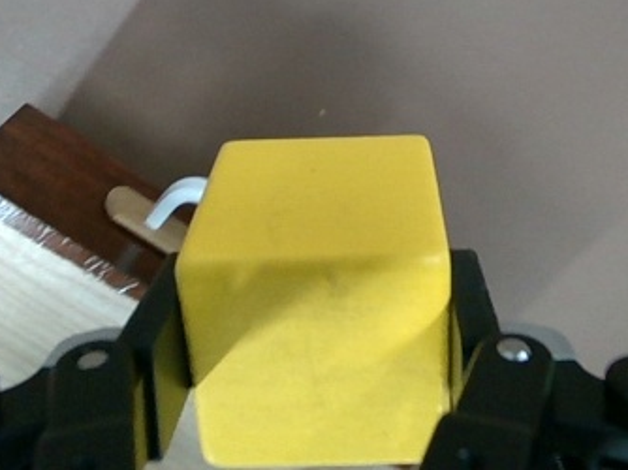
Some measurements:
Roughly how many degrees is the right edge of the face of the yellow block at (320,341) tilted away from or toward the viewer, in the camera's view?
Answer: 7° toward
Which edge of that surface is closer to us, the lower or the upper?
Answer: Upper
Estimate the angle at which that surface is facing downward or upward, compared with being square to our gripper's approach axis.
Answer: 8° down
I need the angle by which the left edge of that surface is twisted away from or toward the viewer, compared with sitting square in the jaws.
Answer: 3° away
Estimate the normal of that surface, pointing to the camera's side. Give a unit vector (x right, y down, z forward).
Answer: (-0.11, 0.51, -0.85)
